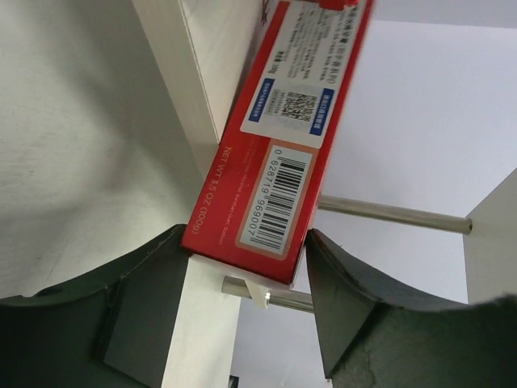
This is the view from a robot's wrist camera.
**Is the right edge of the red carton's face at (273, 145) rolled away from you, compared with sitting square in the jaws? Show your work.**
Normal (right, down, forward): [-0.17, -0.31, -0.93]
Line between the fingertips: [1.00, 0.01, -0.01]
Result: nope

